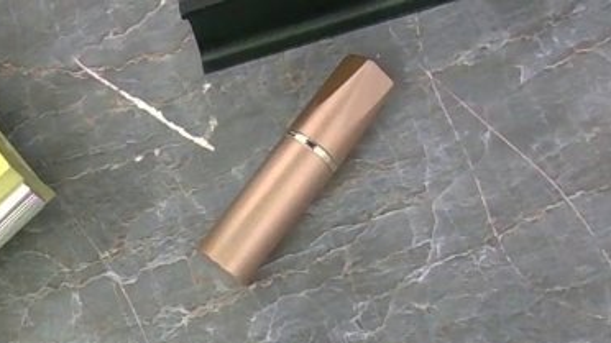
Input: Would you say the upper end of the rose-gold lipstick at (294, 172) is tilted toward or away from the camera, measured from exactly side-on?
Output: Away from the camera
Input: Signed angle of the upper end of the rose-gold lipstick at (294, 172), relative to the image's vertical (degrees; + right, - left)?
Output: 37
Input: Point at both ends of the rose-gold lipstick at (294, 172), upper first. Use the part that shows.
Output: (375, 63) and (221, 268)
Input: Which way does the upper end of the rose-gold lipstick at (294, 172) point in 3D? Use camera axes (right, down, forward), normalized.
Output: (0.59, -0.79, 0.19)
